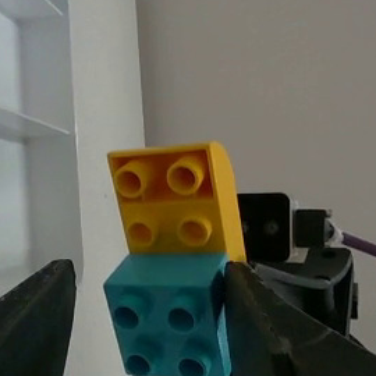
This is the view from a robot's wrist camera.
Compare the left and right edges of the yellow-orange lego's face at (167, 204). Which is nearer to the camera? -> right
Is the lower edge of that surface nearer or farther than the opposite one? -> farther
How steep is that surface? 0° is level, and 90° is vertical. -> 83 degrees
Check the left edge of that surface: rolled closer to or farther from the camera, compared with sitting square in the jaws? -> farther
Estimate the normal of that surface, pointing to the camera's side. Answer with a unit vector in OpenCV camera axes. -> x=-0.27, y=0.24, z=-0.93
